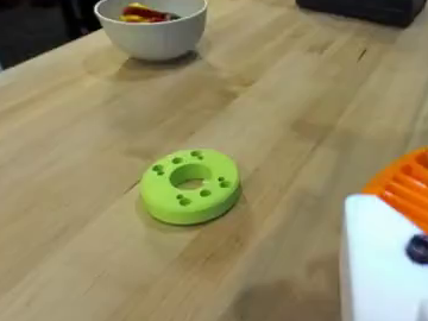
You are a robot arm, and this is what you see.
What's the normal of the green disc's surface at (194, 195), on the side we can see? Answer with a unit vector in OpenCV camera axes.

(-0.10, -0.78, -0.61)

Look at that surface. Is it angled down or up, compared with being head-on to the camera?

up

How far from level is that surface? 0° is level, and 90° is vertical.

1°

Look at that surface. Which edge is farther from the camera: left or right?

left

